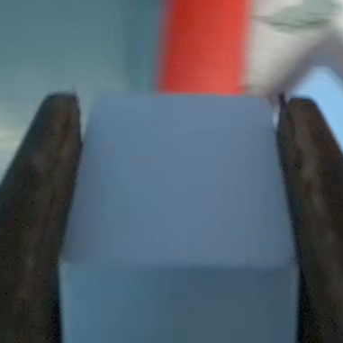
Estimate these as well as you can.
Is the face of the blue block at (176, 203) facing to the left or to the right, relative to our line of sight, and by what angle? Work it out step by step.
Normal (right, down, forward): x=0.04, y=-0.71, z=-0.70
Result: 3 degrees right
